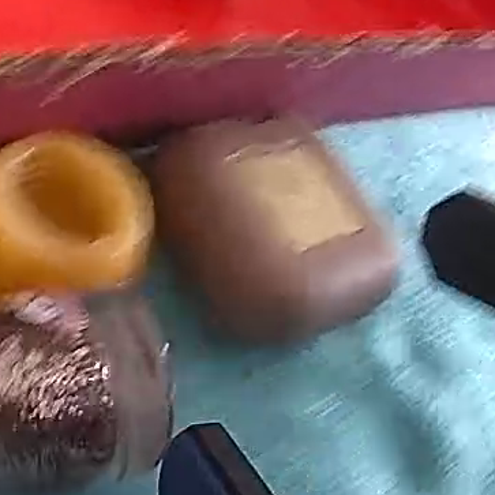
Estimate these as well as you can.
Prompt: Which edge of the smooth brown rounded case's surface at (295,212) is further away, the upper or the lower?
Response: Upper.

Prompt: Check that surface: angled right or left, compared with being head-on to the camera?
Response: Right.

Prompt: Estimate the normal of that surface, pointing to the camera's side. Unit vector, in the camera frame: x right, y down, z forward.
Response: x=0.48, y=-0.58, z=-0.66

